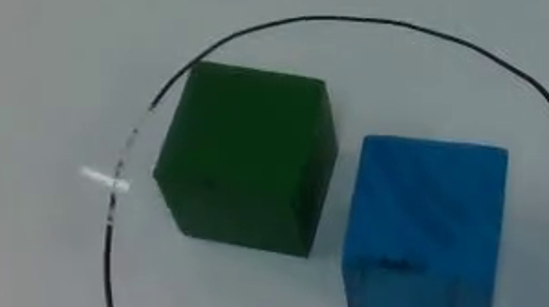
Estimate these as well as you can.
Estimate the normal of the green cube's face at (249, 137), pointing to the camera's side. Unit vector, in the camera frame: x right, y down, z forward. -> x=-0.13, y=-0.47, z=-0.88
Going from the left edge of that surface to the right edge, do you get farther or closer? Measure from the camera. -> Closer.
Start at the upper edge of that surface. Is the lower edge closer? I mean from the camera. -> Yep.
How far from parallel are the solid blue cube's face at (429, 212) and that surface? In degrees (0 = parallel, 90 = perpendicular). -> 2 deg.
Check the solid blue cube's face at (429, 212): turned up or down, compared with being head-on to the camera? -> Up.
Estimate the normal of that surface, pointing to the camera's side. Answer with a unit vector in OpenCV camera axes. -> x=-0.13, y=-0.49, z=-0.86
